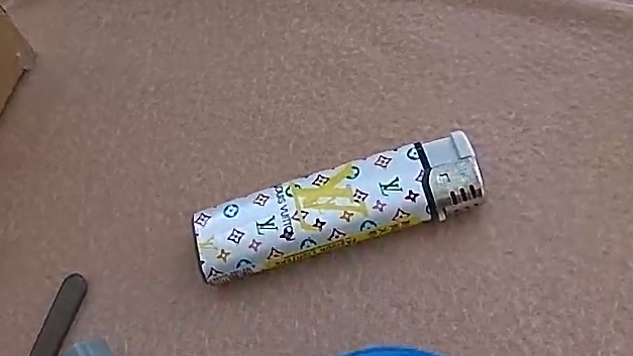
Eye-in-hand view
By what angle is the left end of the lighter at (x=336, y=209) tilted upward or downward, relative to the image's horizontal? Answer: down by 17°
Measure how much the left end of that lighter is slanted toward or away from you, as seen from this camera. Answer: away by 2°
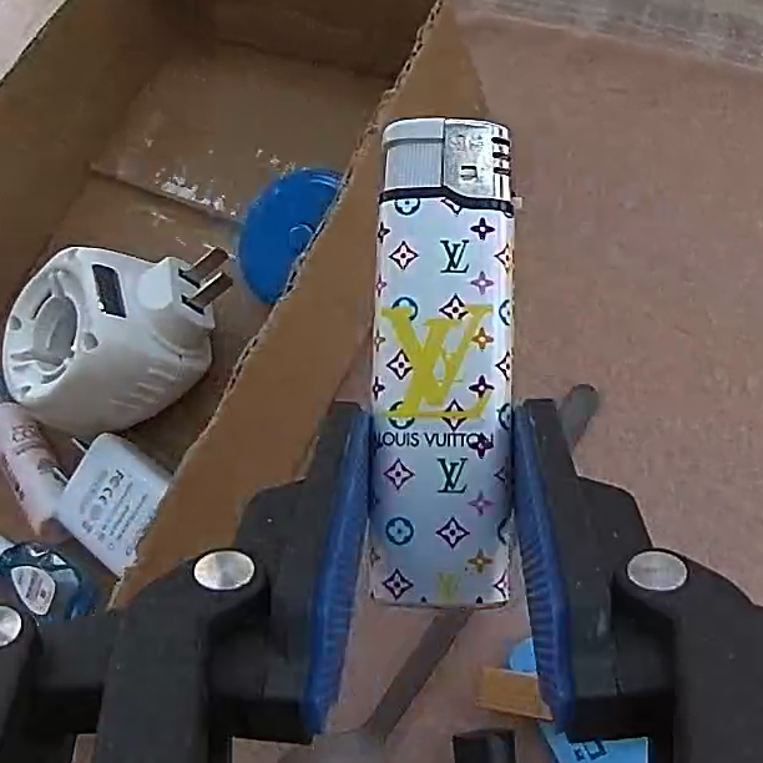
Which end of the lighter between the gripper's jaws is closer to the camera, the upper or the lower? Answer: lower
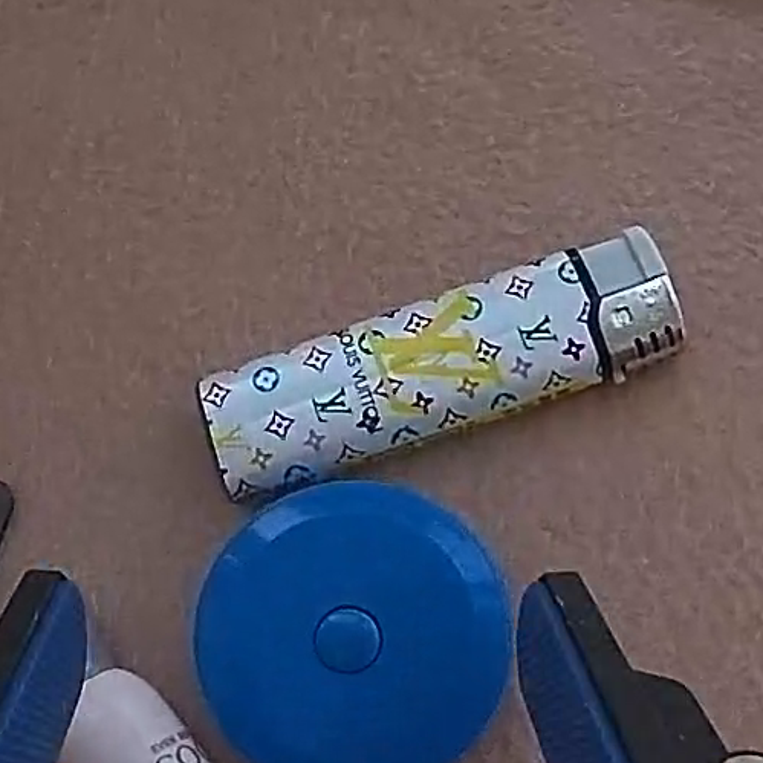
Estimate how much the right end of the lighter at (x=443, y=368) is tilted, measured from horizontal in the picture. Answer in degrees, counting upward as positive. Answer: 20
